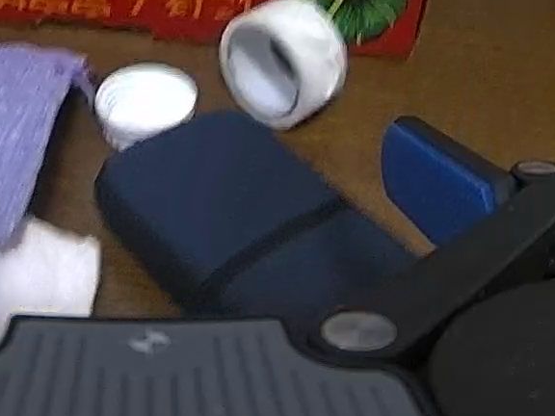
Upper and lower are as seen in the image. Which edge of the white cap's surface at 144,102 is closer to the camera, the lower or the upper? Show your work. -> Normal (right, down, forward): (0.09, -0.66, -0.75)
Result: Lower
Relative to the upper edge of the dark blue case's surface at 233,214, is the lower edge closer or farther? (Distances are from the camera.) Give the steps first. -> Normal (right, down, forward): (0.03, -0.67, -0.74)
Result: Closer
